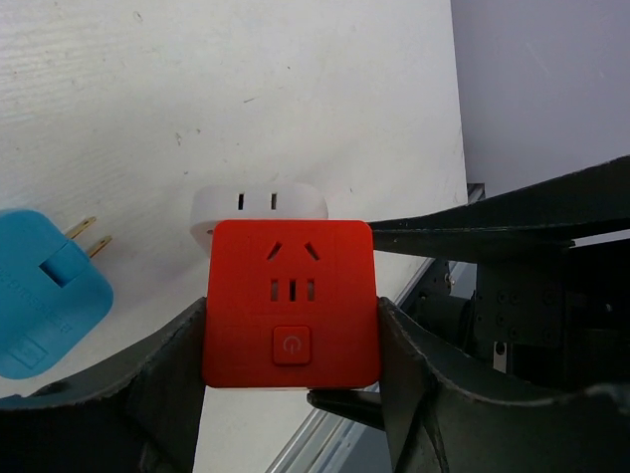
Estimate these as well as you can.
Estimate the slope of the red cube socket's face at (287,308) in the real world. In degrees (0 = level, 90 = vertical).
54 degrees
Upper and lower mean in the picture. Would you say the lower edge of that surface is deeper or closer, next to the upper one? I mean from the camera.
Closer
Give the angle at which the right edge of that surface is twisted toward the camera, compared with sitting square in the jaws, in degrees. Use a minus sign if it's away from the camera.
-2
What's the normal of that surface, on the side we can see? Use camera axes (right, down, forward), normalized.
[0.05, -0.38, -0.92]
